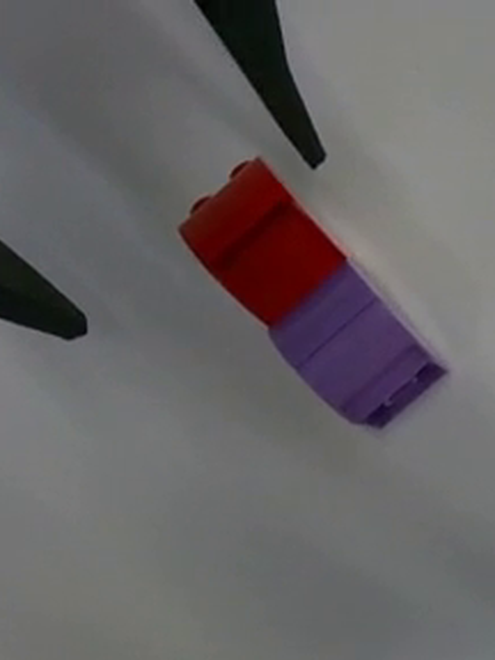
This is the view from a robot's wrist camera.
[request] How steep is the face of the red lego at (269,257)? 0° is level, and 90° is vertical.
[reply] 17 degrees.
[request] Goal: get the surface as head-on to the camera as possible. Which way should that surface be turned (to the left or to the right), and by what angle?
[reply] Turn it to the right by 9 degrees.
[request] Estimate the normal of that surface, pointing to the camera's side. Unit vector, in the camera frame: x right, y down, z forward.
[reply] (-0.18, 0.08, -0.98)
